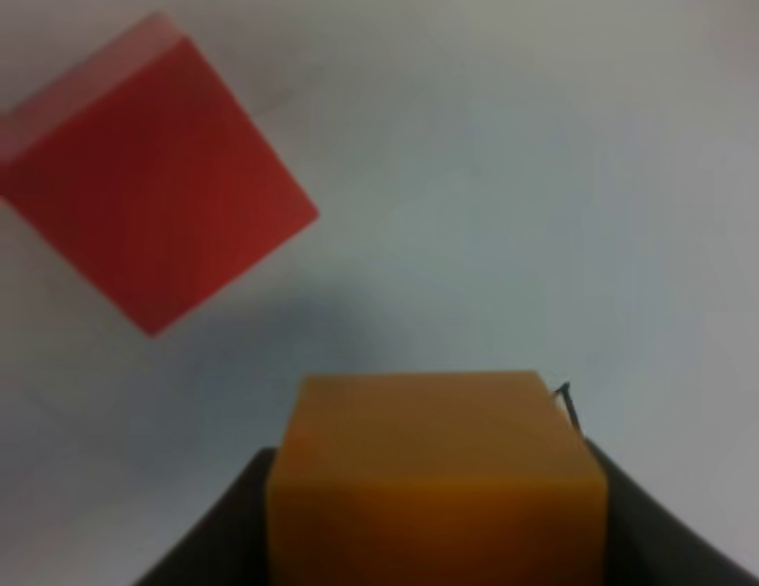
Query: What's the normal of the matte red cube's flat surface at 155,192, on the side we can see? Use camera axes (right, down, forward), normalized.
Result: [0.34, 0.42, -0.84]
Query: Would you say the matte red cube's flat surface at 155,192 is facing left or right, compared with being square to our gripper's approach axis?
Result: Right.
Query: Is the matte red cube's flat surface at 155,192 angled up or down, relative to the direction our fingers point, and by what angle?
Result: Down by 4°.
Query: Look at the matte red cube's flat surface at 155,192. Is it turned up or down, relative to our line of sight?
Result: Down.
